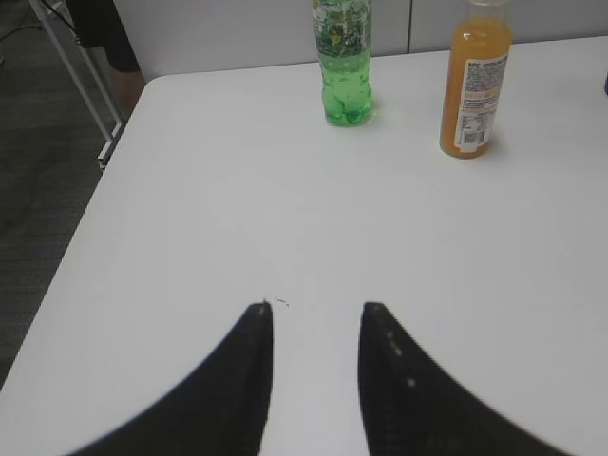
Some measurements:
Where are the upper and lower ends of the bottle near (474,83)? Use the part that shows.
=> (485,0) and (464,158)
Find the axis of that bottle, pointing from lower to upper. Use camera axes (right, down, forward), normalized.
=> x=-0.13, y=-0.71, z=-0.69
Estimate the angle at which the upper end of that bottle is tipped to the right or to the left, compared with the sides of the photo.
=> Right by 7 degrees
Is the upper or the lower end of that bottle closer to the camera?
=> Upper
